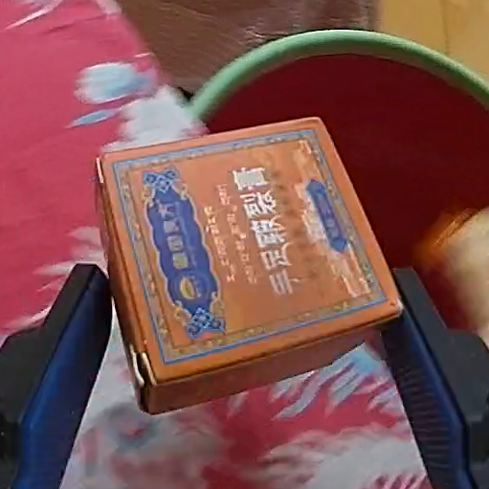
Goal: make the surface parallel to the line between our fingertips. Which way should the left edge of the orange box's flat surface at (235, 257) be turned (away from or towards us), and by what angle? turn it away from us by 6°
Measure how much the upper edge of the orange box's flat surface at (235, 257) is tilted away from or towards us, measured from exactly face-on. away by 21°
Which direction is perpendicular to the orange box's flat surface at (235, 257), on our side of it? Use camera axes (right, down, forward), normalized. x=0.12, y=-0.38, z=-0.92
